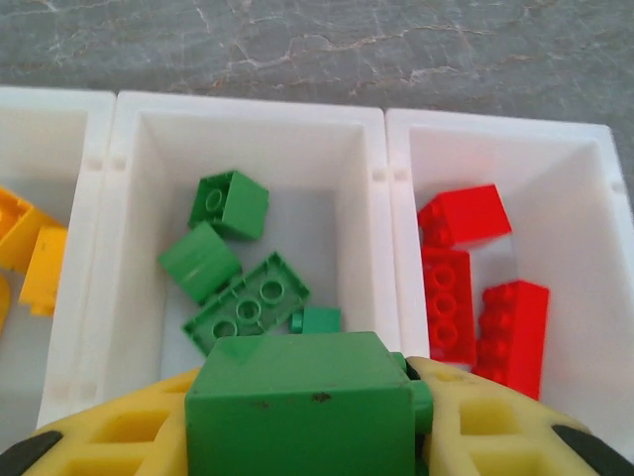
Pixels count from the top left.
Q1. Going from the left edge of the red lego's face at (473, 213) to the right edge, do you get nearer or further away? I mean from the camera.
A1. Further away.

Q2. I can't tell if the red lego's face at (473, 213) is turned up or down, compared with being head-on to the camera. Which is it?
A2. Up.

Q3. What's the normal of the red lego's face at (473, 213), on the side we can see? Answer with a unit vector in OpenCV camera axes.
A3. (0.13, -0.27, -0.95)

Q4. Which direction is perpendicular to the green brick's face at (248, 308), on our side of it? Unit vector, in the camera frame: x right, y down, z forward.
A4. (0.19, -0.31, -0.93)

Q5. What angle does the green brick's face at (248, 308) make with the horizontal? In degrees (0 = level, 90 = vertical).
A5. 3°.

